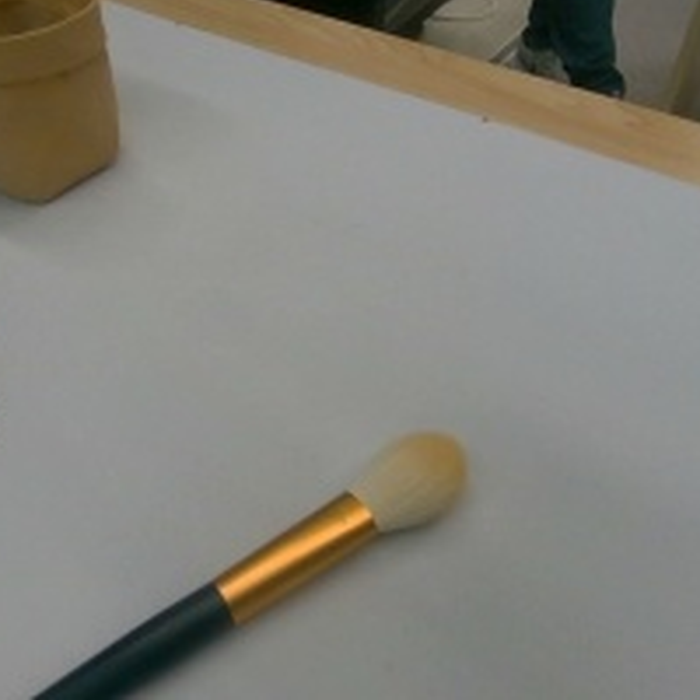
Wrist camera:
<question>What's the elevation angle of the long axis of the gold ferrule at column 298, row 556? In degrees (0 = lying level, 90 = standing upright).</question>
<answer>2°</answer>
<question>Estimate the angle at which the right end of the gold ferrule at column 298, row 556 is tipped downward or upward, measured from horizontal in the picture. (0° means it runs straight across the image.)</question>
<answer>33° upward</answer>
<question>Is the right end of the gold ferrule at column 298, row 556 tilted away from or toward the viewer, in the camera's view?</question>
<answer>away from the viewer</answer>
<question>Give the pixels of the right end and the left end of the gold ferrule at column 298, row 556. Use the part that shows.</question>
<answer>column 368, row 509 and column 224, row 604</answer>
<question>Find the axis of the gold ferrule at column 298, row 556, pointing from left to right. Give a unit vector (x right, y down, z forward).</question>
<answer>(0.79, -0.44, 0.42)</answer>
